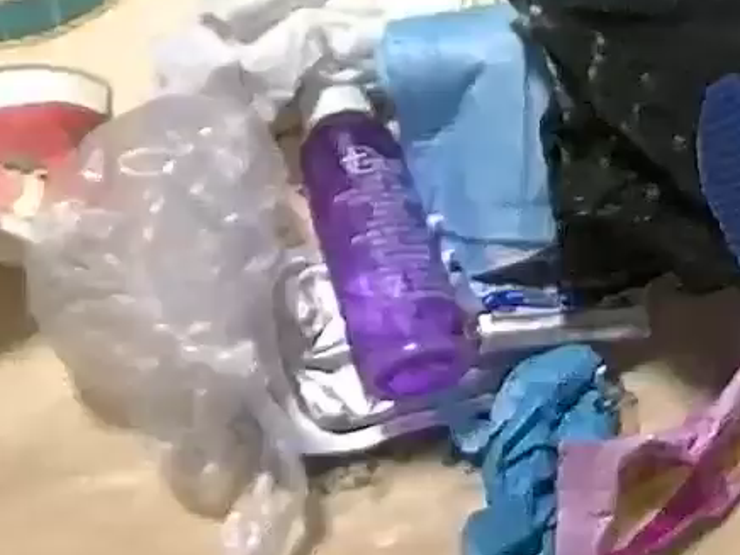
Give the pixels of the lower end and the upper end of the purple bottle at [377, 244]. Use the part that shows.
[427, 399] and [326, 87]
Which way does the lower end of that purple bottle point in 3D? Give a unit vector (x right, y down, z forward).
[0.28, 0.89, -0.35]
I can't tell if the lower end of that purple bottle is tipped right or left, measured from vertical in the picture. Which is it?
Right
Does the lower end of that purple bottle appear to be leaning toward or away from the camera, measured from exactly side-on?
Toward
